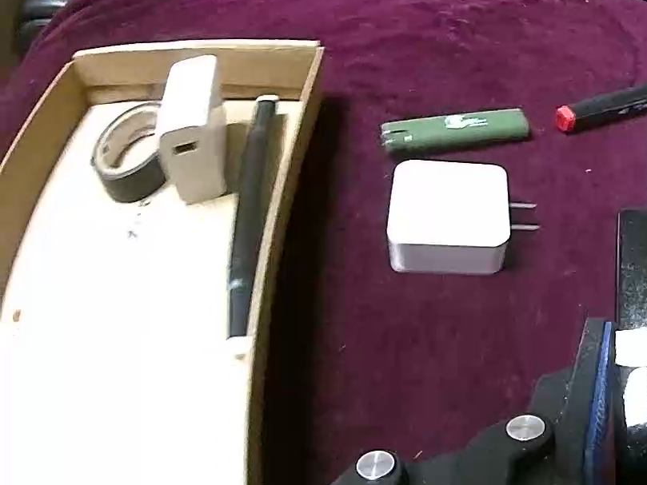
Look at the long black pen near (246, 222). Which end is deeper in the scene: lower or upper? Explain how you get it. Ends: lower (240, 353); upper (269, 94)
Axis, upper to lower (right, down, forward): (0.00, 0.83, -0.56)
Result: the upper end
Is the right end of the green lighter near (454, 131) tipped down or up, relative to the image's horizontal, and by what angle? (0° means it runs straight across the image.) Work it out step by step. Ends: right (529, 122); left (381, 142)
Result: up by 7 degrees
